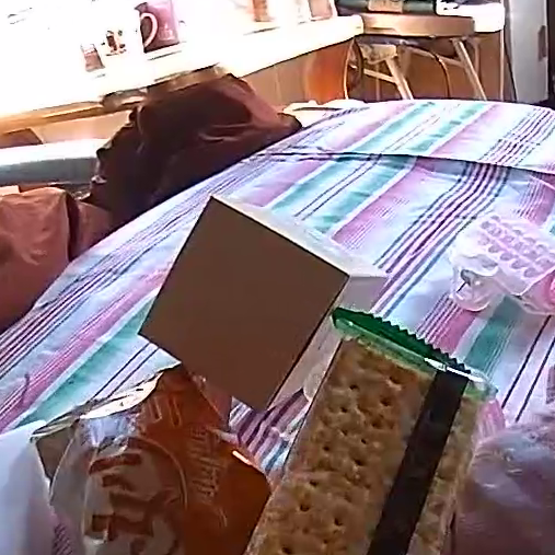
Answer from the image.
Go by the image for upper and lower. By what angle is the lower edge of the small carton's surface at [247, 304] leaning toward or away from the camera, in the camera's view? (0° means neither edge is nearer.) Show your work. Normal (right, down, forward): x=-0.29, y=-0.06, z=-0.96
Result: Toward by 1 degree.
